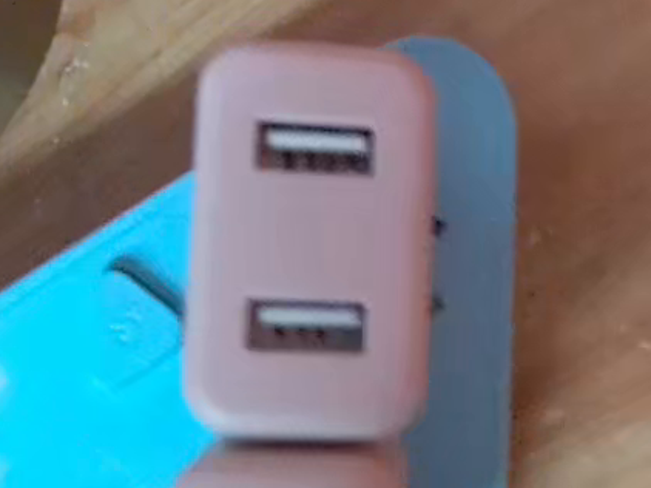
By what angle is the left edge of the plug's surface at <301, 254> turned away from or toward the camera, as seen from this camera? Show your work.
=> Normal (right, down, forward): [-0.03, -0.11, -0.99]
Result: Away from the camera by 3°.
